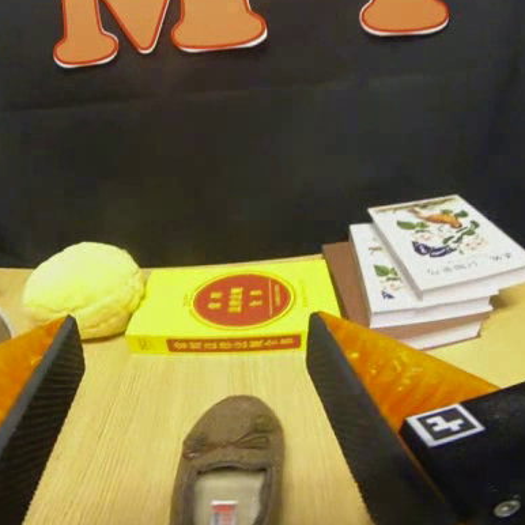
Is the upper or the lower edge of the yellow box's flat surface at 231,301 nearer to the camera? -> the lower edge
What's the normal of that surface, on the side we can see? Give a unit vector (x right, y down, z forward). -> [-0.06, -0.83, -0.56]
